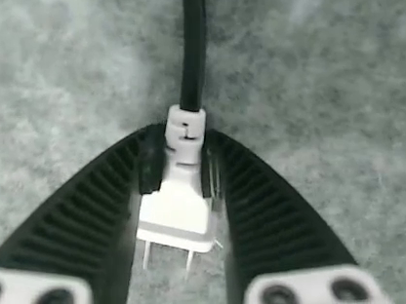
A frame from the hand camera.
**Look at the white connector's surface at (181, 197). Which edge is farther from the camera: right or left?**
the left edge

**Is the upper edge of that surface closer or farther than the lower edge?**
closer

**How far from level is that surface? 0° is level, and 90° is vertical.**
5 degrees

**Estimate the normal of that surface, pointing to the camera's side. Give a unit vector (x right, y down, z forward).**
[-0.13, 0.54, -0.83]

